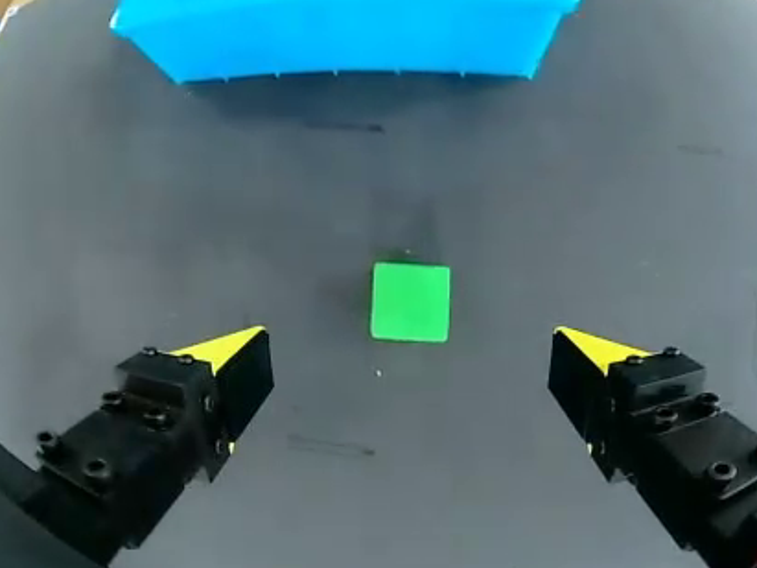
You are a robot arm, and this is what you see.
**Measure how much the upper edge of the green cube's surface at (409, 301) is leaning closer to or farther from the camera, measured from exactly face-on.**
0 degrees

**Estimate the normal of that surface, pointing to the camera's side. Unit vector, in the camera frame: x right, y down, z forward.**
[-0.08, -0.05, -1.00]

